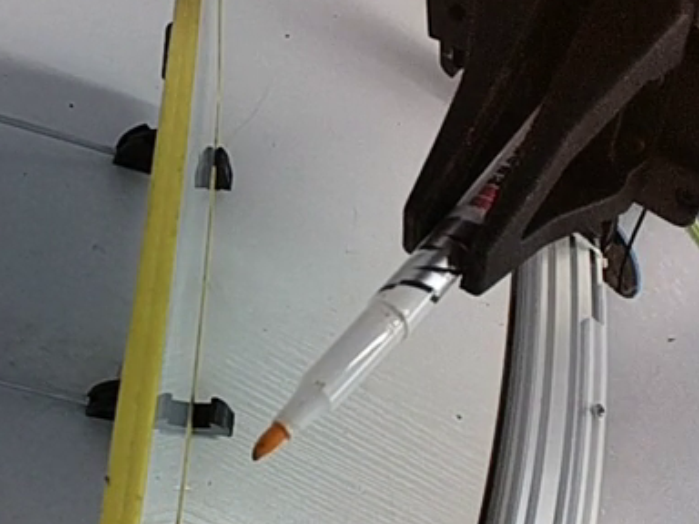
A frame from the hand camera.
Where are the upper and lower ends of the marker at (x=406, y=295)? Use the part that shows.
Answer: (x=541, y=115) and (x=256, y=462)
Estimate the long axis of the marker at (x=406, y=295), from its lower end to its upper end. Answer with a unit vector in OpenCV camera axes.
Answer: x=0.59, y=-0.63, z=0.50
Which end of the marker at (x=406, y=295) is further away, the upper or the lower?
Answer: the upper end
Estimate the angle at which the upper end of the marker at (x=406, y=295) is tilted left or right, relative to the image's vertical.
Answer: right by 39 deg
